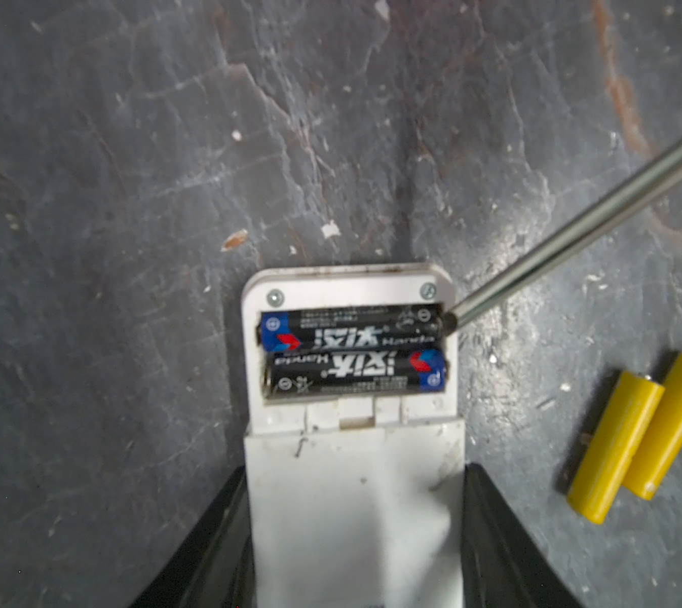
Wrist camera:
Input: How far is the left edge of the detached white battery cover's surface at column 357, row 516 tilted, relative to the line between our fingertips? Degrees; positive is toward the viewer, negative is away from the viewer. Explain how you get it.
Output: Normal (right, down, forward): [0.04, 0.13, -0.99]
Line between the fingertips: [1.00, 0.00, -0.04]
Result: 5
